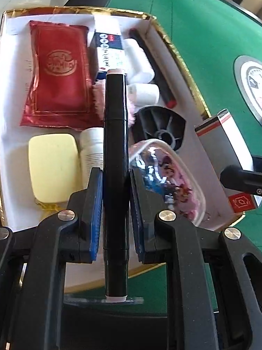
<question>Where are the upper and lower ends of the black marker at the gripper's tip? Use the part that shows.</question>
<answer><117, 69> and <114, 300></answer>
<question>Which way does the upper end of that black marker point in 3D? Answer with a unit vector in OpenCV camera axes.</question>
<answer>[0.00, -1.00, 0.05]</answer>
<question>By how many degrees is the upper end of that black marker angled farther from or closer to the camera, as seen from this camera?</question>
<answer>0 deg</answer>
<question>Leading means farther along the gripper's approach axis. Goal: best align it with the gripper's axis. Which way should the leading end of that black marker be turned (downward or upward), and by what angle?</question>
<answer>Turn it 58 deg down</answer>
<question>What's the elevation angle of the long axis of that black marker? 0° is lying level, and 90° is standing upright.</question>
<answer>11 deg</answer>
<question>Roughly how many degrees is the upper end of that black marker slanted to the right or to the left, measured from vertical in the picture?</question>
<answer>1 deg right</answer>
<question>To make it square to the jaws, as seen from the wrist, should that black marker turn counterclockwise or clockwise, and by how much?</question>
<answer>Turn it 1 deg CCW</answer>
